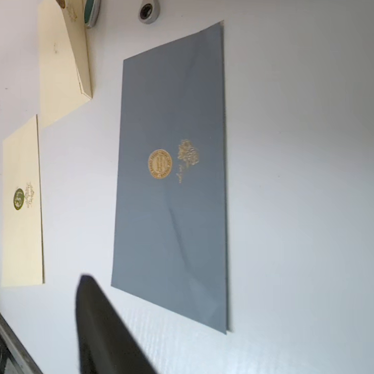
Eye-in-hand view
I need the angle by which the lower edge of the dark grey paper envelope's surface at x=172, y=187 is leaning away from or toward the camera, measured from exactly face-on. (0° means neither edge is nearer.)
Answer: toward by 7°
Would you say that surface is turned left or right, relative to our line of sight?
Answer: left
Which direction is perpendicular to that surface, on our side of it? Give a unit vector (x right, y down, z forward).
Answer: x=-0.58, y=-0.10, z=-0.80
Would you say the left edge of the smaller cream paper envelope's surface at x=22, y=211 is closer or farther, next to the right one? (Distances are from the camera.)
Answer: farther
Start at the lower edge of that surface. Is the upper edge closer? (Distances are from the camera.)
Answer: no
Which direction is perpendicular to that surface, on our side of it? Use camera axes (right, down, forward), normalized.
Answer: x=-0.59, y=-0.10, z=-0.80
